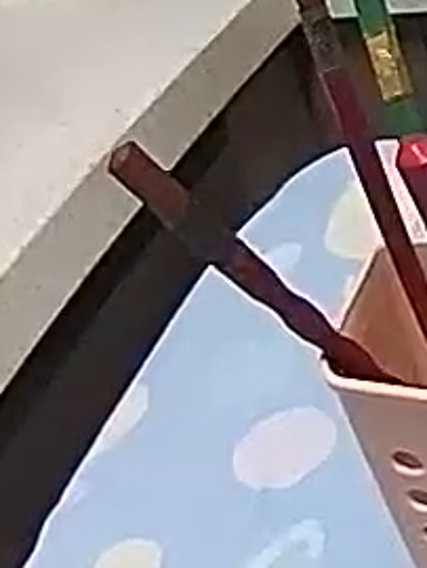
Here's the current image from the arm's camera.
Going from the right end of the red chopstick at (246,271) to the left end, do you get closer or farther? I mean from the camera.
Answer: closer
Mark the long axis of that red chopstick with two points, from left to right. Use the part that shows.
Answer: (112,151) and (386,387)
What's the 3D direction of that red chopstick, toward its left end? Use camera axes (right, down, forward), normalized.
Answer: [-0.69, -0.54, -0.48]
